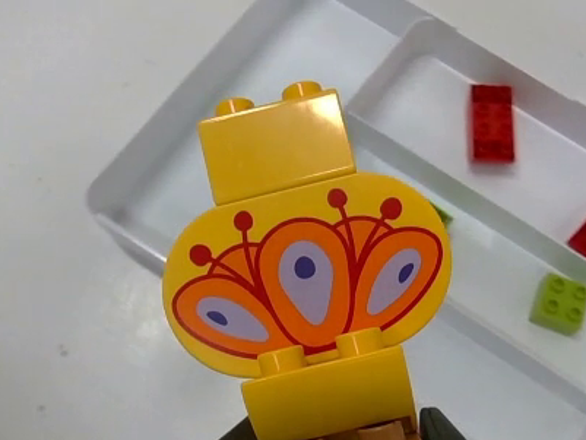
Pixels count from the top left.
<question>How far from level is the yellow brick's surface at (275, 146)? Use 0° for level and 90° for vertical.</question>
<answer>11 deg</answer>
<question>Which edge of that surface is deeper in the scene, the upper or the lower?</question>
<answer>Upper</answer>
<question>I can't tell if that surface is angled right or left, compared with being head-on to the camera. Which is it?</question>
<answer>Left</answer>
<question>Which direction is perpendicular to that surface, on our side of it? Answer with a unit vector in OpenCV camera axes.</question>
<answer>(-0.13, -0.28, -0.95)</answer>
